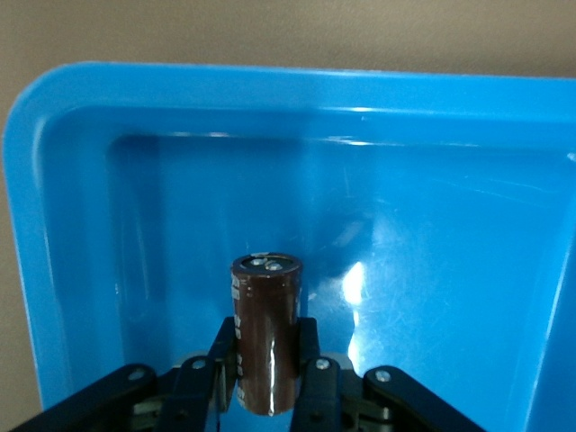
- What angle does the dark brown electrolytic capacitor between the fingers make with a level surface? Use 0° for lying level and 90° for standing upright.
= 6°.
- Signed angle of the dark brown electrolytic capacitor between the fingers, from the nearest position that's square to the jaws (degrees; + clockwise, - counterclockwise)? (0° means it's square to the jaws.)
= 0
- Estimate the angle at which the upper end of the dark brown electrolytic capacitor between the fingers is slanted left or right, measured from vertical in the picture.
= 2° left.
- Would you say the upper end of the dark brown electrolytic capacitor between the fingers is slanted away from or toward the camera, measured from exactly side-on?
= Toward the camera.
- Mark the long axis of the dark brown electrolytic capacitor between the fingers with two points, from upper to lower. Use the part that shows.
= (264, 253) and (270, 415)
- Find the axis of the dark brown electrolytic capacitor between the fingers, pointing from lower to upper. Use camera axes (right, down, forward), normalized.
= x=-0.03, y=-0.99, z=-0.12
